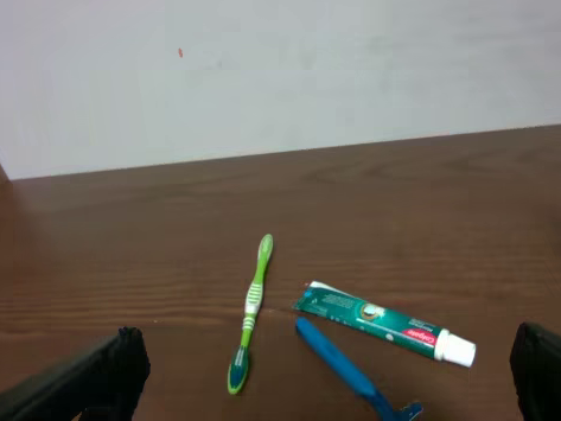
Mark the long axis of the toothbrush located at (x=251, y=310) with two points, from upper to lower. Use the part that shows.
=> (x=268, y=234) and (x=232, y=394)
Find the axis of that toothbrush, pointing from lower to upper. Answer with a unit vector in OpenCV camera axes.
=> [0.11, -0.55, 0.83]
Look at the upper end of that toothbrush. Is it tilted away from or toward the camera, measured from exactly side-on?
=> away
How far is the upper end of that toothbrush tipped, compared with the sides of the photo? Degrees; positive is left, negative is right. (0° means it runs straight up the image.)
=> -13
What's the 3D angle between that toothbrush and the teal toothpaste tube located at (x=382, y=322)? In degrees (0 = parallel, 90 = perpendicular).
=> 57°
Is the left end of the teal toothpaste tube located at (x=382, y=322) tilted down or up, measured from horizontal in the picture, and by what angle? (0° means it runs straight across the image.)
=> 21° up
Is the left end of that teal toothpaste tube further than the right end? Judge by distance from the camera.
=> yes
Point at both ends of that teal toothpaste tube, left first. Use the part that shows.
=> (x=300, y=290) and (x=473, y=358)
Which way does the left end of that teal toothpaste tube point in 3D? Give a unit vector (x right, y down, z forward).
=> [-0.75, -0.19, 0.63]
